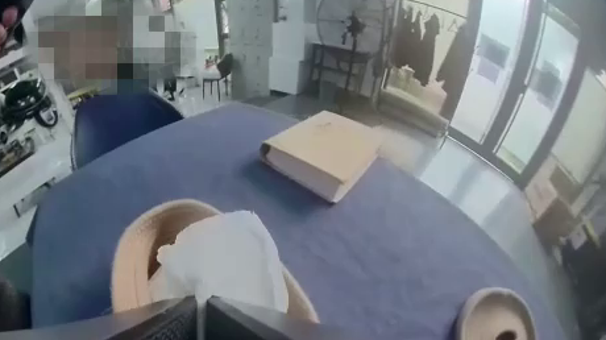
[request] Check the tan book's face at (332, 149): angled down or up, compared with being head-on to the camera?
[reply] Up
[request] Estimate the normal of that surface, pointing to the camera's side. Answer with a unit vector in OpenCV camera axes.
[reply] x=0.23, y=-0.77, z=-0.60
